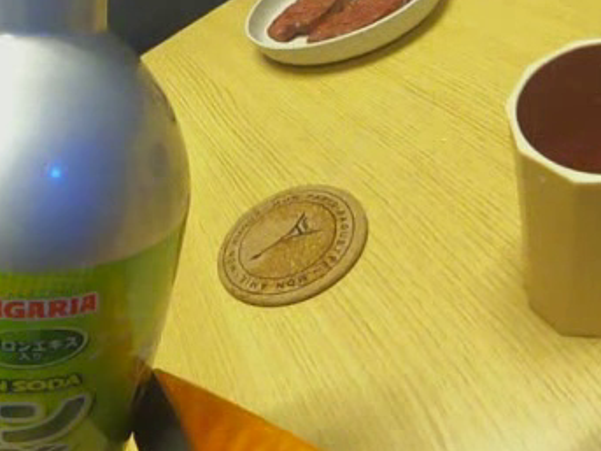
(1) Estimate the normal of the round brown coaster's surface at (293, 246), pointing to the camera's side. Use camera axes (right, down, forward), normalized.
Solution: (-0.38, -0.61, -0.69)
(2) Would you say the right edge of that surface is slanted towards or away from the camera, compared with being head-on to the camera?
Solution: Towards.
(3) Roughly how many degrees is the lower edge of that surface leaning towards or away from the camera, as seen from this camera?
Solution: 39 degrees towards.
